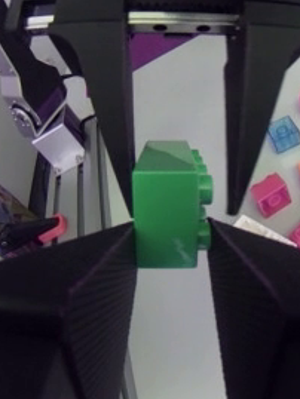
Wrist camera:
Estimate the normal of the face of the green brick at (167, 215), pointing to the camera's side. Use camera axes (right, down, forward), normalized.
[-0.06, 0.09, -0.99]
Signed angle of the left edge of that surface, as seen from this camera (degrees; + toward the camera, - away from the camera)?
-1
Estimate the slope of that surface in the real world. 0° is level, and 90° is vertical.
50 degrees.
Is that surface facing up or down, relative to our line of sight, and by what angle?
8 degrees down.
